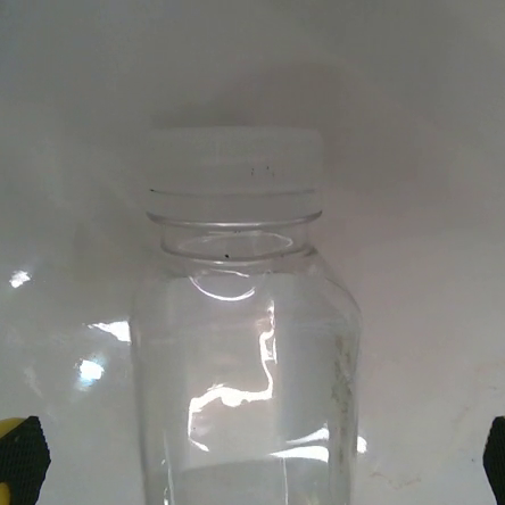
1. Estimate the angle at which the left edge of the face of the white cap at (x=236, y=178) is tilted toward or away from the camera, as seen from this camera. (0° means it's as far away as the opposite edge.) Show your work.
Normal (right, down, forward): x=0.10, y=0.21, z=-0.97
Result: 4° toward the camera
